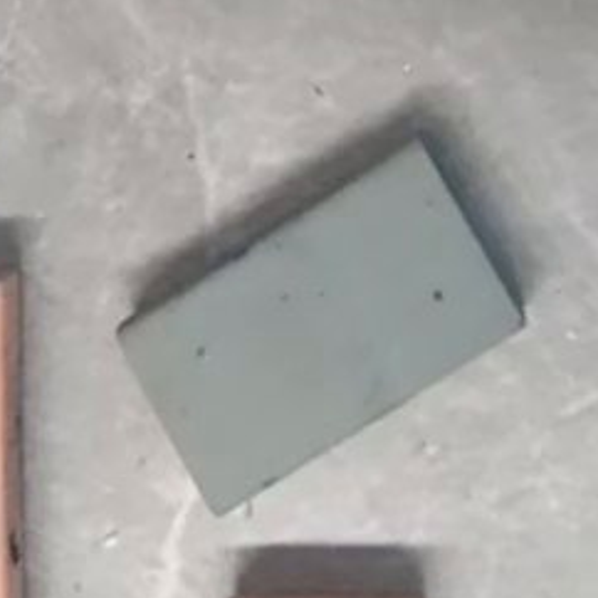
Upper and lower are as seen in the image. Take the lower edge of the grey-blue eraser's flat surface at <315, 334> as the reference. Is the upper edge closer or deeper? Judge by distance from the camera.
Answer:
closer
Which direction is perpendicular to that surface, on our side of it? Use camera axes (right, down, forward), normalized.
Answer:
x=-0.11, y=0.18, z=-0.98
